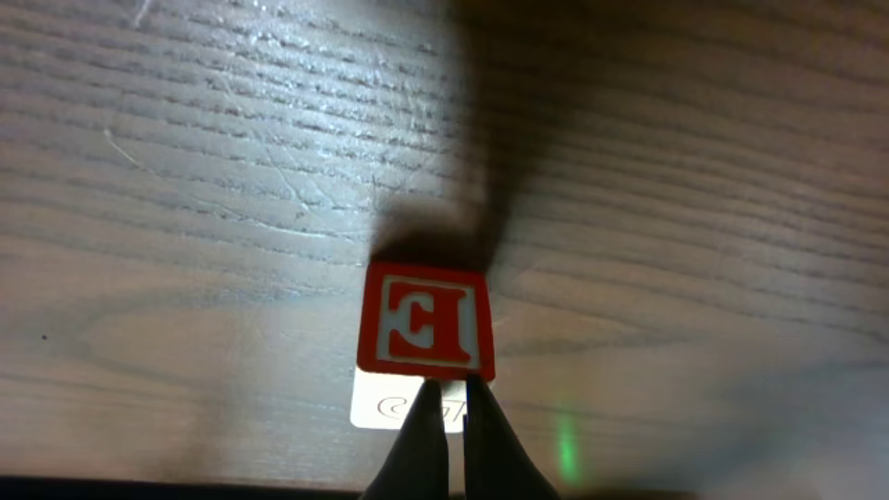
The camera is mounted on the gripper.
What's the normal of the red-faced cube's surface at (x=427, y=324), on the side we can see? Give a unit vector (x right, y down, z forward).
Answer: (0.22, -0.67, -0.71)
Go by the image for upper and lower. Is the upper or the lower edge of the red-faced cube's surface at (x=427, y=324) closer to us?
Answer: The lower edge
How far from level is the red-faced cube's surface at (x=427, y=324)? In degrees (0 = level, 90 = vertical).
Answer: 89 deg
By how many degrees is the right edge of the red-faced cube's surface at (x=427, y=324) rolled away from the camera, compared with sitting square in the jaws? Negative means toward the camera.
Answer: 12
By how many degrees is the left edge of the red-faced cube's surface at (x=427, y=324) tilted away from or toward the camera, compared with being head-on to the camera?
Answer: 13 deg toward the camera
